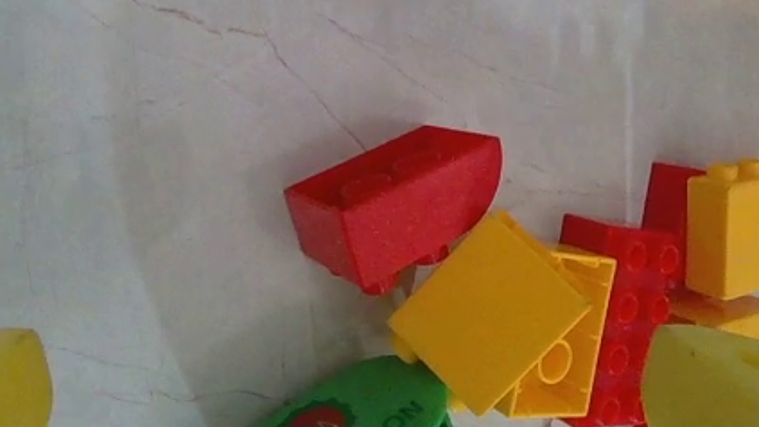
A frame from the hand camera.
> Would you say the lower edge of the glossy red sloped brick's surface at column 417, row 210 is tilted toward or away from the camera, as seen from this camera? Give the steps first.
Normal (right, down, forward): x=0.51, y=0.21, z=-0.83
Result: Away from the camera
